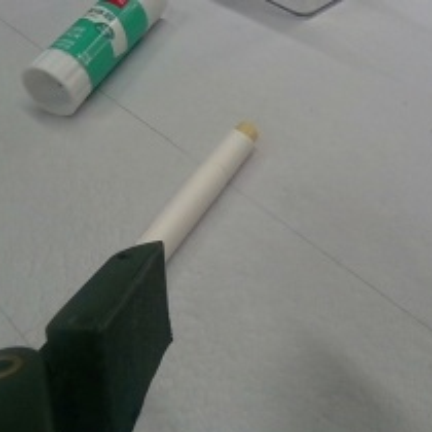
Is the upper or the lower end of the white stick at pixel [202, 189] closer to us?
lower
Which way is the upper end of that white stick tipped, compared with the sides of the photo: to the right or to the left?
right
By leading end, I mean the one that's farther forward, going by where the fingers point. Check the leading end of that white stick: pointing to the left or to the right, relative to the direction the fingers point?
right
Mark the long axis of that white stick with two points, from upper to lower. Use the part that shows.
[254, 126] and [150, 252]
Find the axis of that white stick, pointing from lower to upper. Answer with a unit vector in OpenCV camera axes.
[0.53, -0.68, 0.50]
